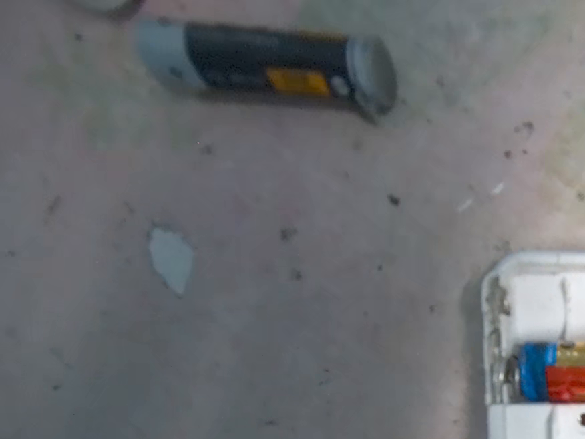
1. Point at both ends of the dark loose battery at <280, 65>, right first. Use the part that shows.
<397, 79> and <134, 49>
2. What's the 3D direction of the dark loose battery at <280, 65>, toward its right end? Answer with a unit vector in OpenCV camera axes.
x=0.78, y=0.00, z=-0.62
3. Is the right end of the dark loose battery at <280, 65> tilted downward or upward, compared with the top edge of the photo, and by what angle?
7° downward
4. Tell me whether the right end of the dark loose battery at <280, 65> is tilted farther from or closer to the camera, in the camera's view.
closer to the camera
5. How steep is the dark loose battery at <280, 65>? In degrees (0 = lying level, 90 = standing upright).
1°
